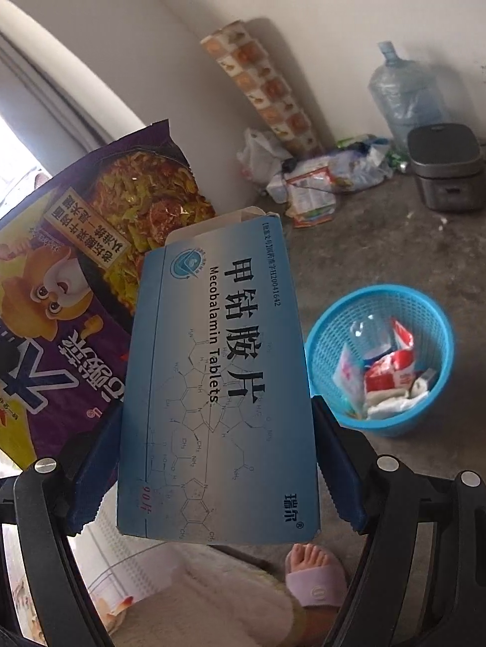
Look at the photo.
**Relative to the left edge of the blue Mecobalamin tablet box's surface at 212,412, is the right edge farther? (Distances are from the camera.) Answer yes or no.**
No

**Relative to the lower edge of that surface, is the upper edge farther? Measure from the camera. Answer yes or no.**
Yes

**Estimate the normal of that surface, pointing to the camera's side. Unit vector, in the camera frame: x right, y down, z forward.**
x=-0.23, y=-0.48, z=-0.85

